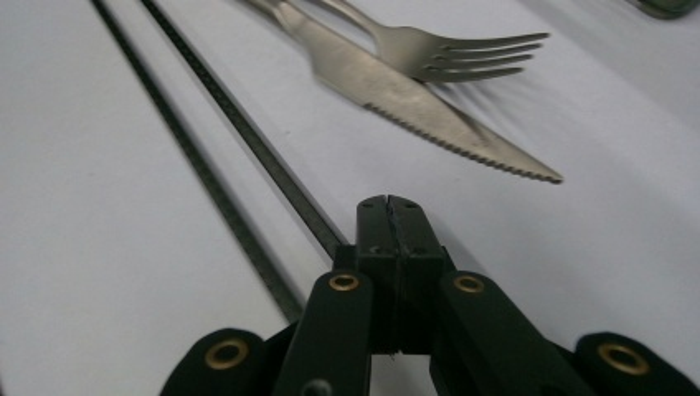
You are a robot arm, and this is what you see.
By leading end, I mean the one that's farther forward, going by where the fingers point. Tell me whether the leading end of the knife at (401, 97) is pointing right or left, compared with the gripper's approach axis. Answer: left
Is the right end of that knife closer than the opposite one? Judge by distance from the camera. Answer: yes
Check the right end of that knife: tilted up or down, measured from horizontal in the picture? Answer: down
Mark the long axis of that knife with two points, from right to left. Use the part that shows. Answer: (553, 191) and (246, 2)
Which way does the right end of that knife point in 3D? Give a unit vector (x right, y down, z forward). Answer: x=0.75, y=0.58, z=-0.31
